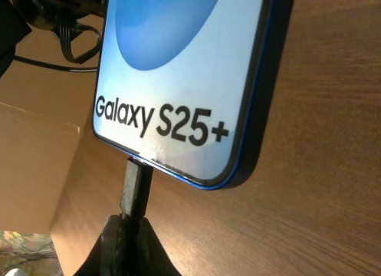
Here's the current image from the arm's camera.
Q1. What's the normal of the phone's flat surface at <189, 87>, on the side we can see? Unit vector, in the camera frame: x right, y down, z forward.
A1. [-0.65, -0.08, -0.75]

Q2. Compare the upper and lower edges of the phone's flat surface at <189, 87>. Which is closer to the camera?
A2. The lower edge

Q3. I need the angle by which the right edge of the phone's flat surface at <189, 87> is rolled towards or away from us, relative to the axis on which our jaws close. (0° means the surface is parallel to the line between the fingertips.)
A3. Towards us by 53 degrees

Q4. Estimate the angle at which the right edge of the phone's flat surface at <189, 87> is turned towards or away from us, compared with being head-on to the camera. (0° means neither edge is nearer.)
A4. Towards us by 42 degrees

